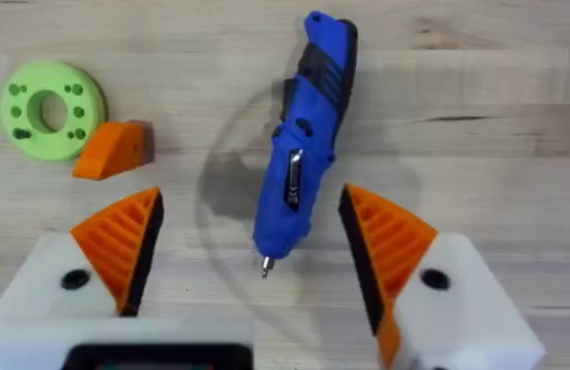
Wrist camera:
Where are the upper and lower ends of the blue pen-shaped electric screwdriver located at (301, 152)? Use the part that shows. (342, 17) and (264, 278)
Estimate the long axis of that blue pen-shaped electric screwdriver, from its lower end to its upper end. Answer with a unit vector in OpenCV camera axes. [0.28, -0.95, -0.10]
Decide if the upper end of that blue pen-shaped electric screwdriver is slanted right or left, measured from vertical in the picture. Right
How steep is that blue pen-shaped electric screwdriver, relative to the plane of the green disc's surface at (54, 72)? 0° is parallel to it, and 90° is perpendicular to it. 3°
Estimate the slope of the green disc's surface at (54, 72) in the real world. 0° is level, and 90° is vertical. 1°
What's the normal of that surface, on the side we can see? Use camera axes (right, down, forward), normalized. [0.03, 0.17, -0.99]
